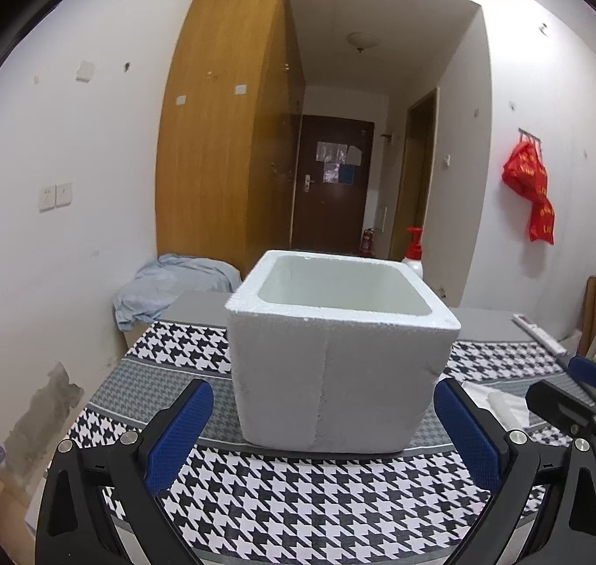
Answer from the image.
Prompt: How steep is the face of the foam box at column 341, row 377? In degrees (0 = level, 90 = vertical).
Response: 89 degrees

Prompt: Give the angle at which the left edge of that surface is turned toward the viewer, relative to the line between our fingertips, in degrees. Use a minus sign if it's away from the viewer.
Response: 0

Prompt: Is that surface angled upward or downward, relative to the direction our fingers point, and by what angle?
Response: 9 degrees down

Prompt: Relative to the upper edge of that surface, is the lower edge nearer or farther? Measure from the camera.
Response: farther

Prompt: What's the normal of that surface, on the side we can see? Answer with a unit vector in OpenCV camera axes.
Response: (-0.08, 0.35, -0.93)

